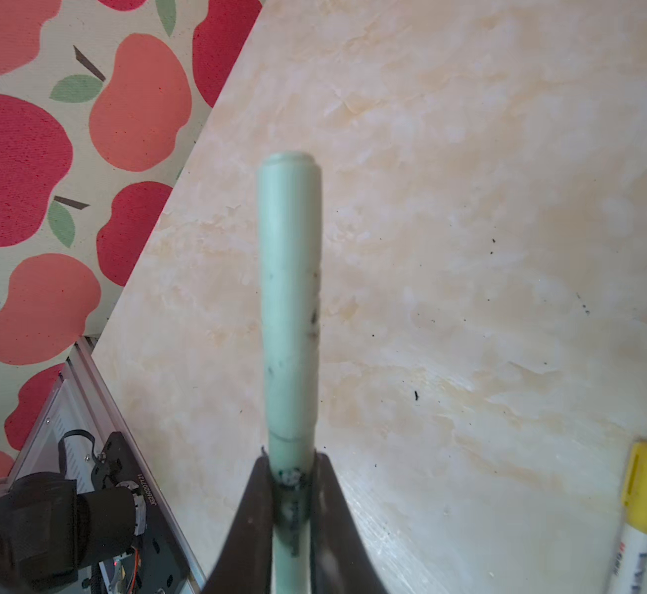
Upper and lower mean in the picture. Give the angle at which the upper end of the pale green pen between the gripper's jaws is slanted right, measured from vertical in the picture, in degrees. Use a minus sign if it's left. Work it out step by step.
Ends: upper x=289, y=152; lower x=293, y=593
Result: -1
